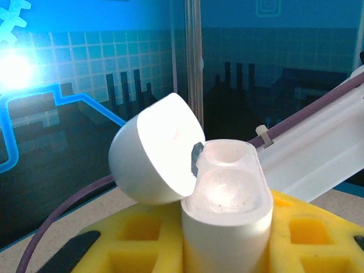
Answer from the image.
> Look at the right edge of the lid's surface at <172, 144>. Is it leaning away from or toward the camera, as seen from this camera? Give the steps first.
Normal (right, down, forward): [0.77, -0.52, -0.38]
Result: Away
